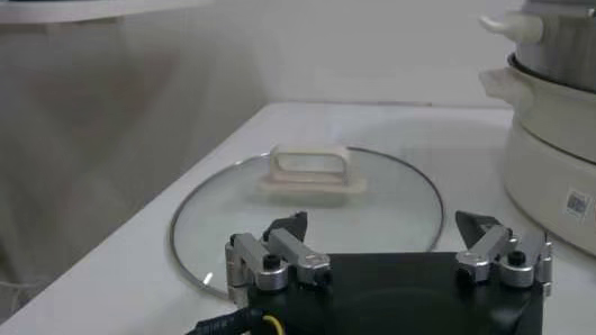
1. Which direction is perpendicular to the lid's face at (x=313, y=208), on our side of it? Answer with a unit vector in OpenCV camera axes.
(-0.08, -0.88, -0.47)
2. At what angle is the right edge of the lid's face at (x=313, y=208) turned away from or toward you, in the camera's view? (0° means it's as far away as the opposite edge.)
toward by 7°
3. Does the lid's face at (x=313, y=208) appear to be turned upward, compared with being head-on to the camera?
yes
